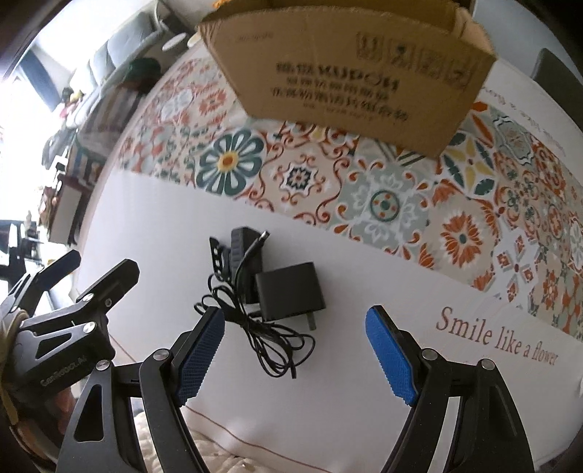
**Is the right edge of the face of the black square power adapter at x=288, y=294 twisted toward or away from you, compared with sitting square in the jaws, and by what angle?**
5 deg toward.

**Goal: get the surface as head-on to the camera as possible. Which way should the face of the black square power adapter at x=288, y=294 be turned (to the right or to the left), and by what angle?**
Turn it 6 deg right.

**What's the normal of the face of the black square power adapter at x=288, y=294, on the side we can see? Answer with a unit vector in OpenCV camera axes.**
x=-0.09, y=-0.29, z=-0.95

